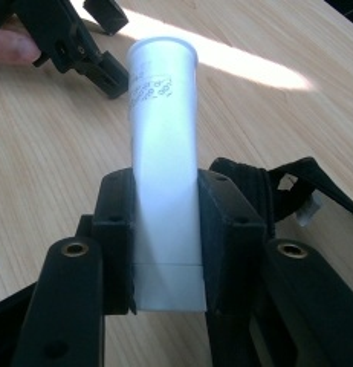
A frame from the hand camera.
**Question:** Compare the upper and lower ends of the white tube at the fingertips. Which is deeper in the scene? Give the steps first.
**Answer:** Ends: upper column 160, row 37; lower column 168, row 309
Axis, lower to upper (right, down, forward): [-0.04, -0.95, 0.32]
Result: The upper end

